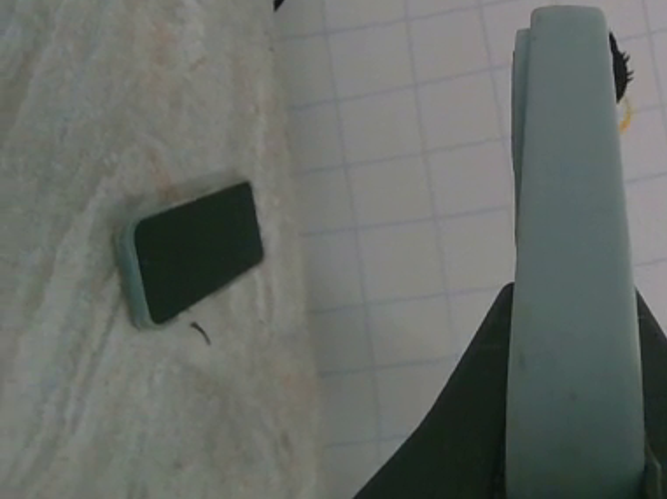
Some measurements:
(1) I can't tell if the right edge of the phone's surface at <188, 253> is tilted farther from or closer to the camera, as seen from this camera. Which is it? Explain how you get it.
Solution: Normal (right, down, forward): (0.90, -0.12, -0.43)
Result: Farther from the camera.
